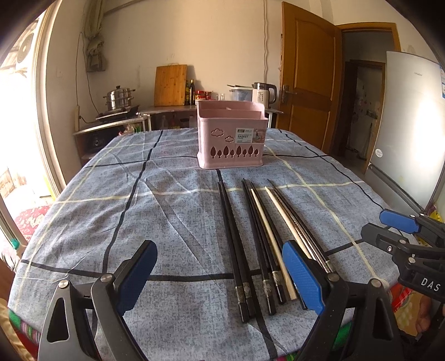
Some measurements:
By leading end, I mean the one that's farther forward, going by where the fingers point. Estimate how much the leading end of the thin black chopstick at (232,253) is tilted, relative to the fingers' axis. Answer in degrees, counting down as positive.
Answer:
-19
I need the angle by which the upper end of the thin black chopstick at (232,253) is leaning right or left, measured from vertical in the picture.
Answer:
11° left.
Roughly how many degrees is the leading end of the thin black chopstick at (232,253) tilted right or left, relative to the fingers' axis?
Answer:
6° left.
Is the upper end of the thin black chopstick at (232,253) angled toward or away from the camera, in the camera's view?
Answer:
Away.
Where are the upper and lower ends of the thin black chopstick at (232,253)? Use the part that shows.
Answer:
(218,183) and (245,322)
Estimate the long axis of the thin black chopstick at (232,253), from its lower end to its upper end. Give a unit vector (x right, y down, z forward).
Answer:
x=-0.12, y=-0.50, z=0.86
